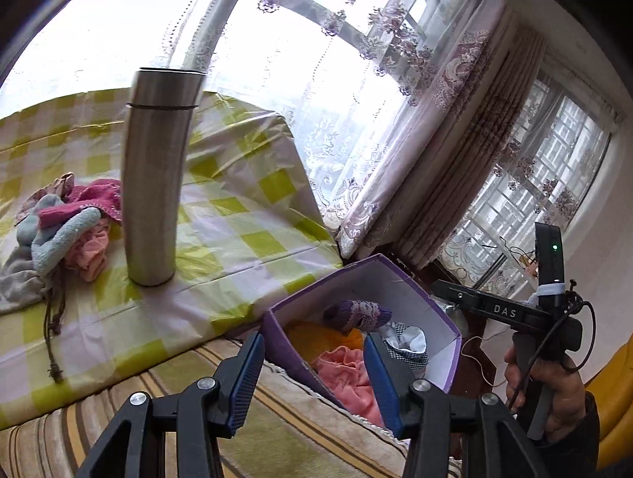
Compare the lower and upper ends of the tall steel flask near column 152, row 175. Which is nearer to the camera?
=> Upper.
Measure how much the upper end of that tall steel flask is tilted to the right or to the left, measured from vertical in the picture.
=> 6 degrees right.
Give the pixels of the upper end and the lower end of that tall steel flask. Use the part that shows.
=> column 175, row 68 and column 151, row 285
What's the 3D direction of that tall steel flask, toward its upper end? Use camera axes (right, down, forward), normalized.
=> x=0.42, y=-0.76, z=-0.50
